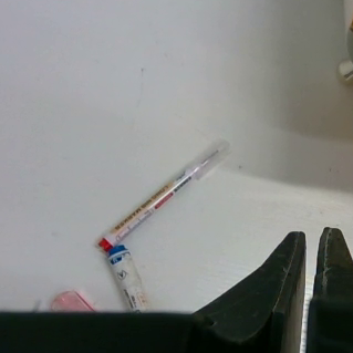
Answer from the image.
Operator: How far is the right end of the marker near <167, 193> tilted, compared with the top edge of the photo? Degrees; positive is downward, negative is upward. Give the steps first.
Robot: Ends: right <228, 144>; left <100, 246>
Result: -39
